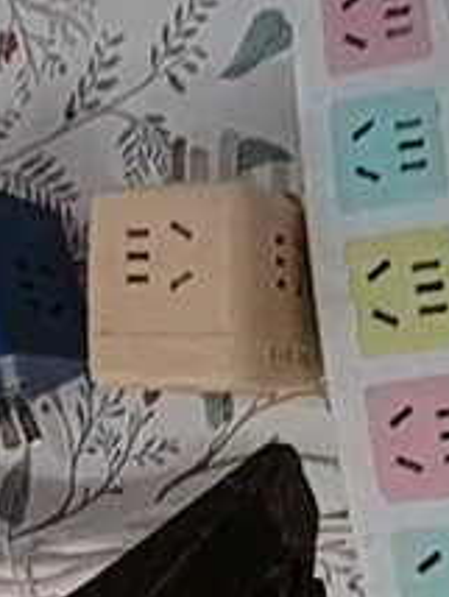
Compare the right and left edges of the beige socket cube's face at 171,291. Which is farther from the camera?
the left edge

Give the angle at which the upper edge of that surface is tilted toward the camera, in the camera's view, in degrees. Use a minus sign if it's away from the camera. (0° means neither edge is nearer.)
-7

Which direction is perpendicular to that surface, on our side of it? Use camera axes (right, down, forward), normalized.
[-0.44, -0.09, -0.90]

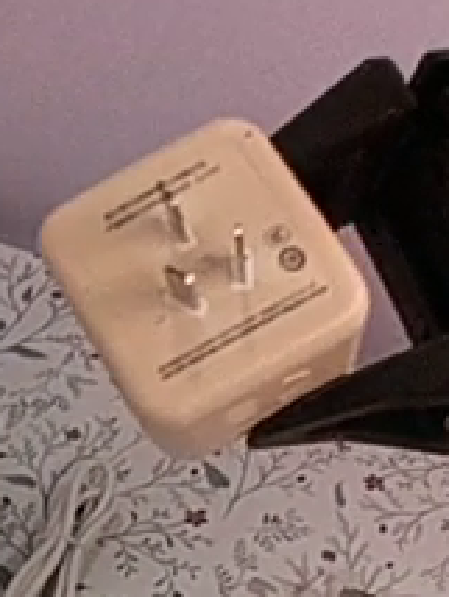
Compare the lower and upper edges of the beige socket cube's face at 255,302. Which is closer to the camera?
the lower edge

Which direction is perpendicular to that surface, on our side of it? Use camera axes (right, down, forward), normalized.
[-0.03, -0.31, -0.95]

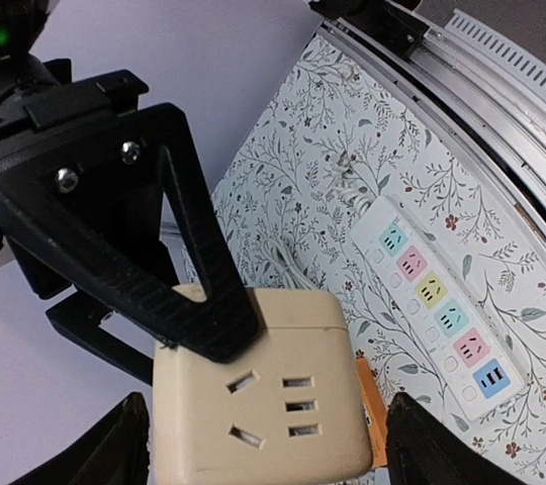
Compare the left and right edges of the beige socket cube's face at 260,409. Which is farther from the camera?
the right edge

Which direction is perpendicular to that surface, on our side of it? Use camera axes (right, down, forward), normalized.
[0.23, -0.57, -0.79]

